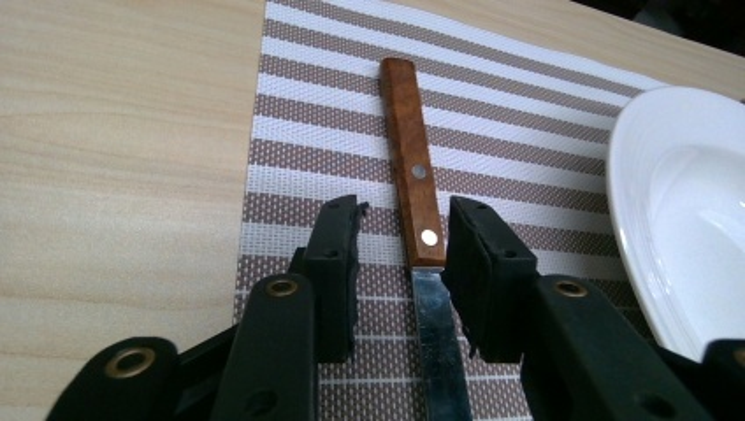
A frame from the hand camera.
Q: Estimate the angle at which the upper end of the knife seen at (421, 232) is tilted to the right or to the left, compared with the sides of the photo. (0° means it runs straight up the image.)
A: left by 8 degrees
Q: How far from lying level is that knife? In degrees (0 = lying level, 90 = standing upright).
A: 3 degrees
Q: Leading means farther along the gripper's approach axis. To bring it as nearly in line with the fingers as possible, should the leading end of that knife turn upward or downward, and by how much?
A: turn it down by 49 degrees
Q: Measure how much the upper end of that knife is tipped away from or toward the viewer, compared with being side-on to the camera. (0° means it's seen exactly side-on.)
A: away by 24 degrees
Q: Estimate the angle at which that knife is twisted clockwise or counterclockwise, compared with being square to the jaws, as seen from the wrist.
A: CCW by 6 degrees
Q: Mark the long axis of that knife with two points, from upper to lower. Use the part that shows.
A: (395, 56) and (447, 420)
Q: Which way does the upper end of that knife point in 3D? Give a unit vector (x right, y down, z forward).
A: (-0.08, -0.91, 0.40)
